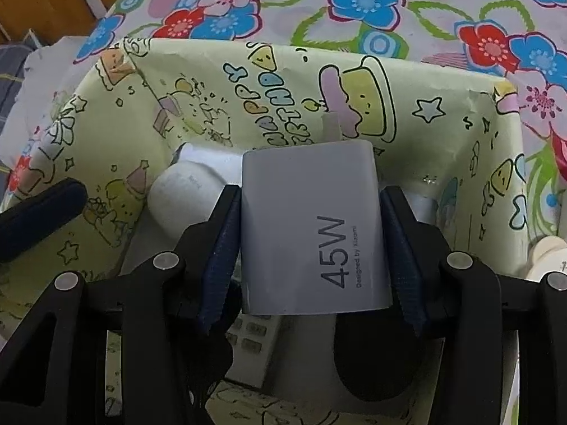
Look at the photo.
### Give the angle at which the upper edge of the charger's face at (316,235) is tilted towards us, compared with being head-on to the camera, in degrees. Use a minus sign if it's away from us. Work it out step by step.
Normal (right, down, forward): x=-0.25, y=-0.20, z=-0.95
Result: -8

